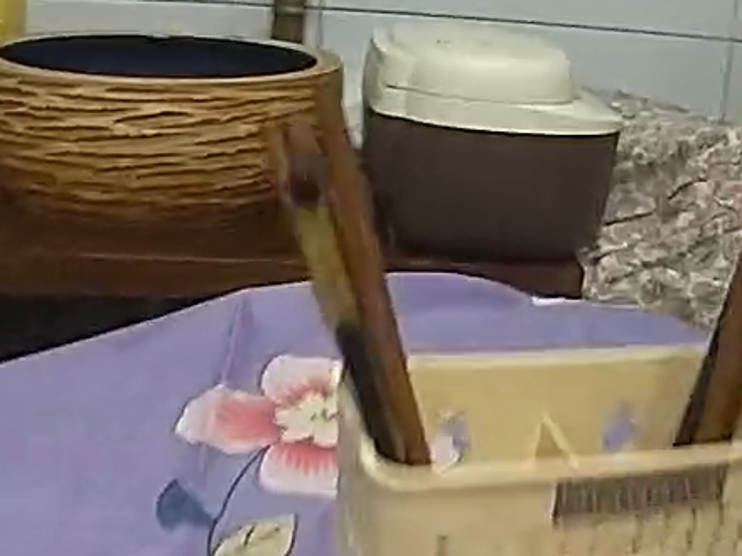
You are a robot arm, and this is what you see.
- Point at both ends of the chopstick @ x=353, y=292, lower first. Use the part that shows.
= x=408, y=471 and x=298, y=113
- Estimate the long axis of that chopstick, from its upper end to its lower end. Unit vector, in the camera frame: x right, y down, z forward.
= [0.27, 0.90, 0.33]
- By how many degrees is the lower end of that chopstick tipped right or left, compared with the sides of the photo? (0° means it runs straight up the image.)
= 17° right.
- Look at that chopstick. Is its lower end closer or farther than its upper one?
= Farther.
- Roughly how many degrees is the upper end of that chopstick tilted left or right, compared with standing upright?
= 20° left.
